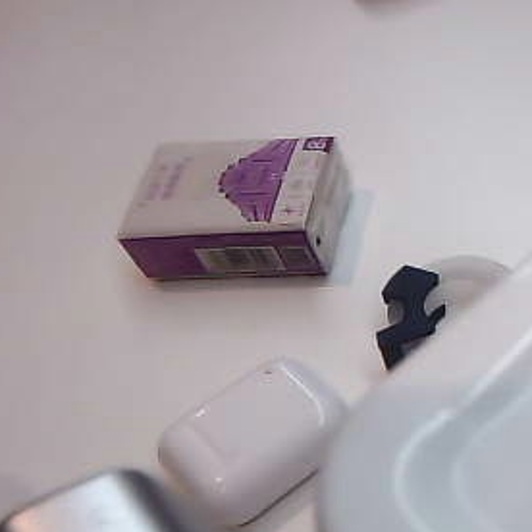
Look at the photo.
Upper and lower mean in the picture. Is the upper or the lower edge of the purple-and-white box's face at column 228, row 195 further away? Upper
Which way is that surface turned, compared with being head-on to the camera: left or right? Left
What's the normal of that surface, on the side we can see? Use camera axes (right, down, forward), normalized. (-0.35, -0.69, -0.64)
